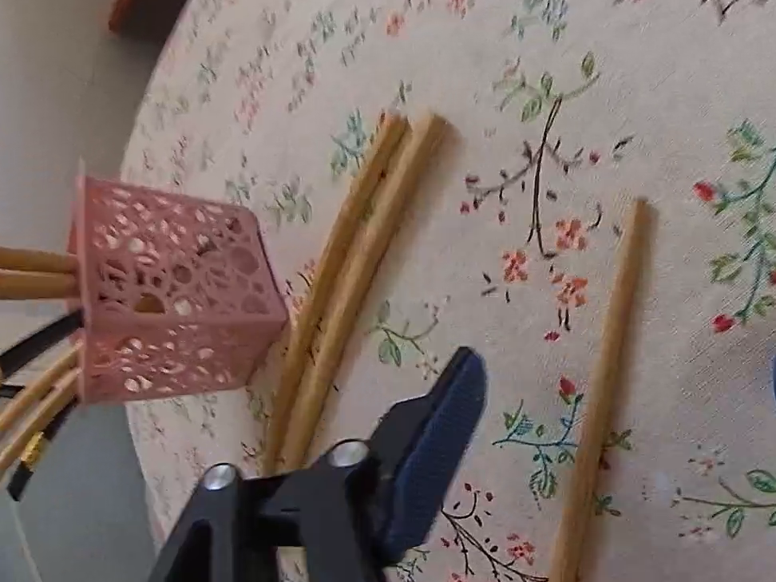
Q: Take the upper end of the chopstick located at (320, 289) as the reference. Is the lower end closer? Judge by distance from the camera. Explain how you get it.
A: Ends: lower (267, 472); upper (399, 115)
Axis, upper to lower (right, down, forward): [-0.40, 0.84, 0.37]
Result: no
